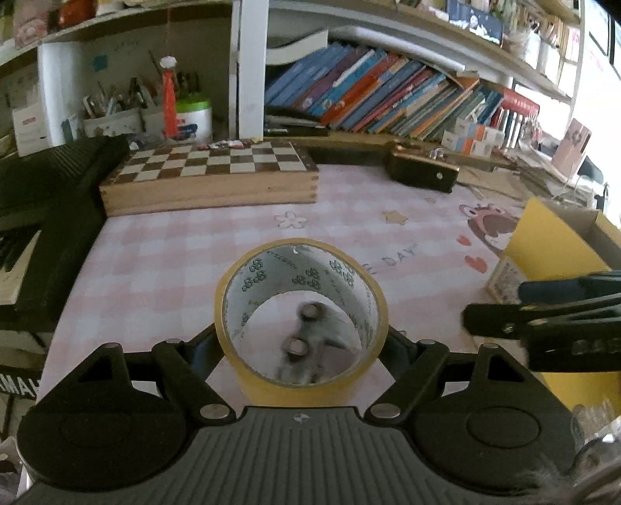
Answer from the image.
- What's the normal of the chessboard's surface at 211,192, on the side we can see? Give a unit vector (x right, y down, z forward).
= [0.24, 0.53, -0.82]
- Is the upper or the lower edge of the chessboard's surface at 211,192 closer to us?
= upper
